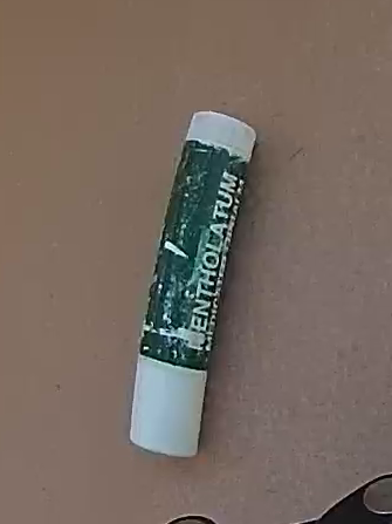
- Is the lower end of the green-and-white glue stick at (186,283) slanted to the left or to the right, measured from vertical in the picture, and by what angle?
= 10 degrees to the left
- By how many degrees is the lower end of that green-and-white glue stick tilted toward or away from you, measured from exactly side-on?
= 2 degrees toward me
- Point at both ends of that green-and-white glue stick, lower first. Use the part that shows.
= (166,455) and (225,115)
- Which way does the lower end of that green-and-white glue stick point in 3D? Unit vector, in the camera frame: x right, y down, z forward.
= x=-0.22, y=0.97, z=-0.07
